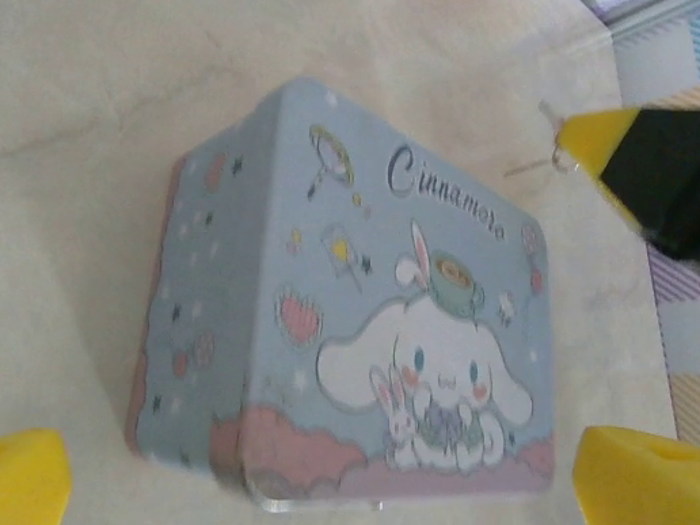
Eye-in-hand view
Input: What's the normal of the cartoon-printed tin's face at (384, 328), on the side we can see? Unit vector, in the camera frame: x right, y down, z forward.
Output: [0.71, -0.15, -0.68]
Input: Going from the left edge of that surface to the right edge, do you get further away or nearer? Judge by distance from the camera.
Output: Further away.
